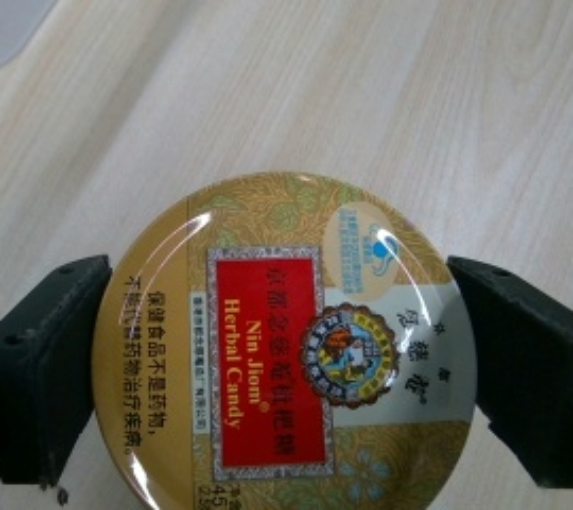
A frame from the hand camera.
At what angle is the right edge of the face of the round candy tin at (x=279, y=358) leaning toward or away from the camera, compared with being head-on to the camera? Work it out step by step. Normal (right, down, forward): x=0.13, y=-0.16, z=-0.98
Result: 7° away.
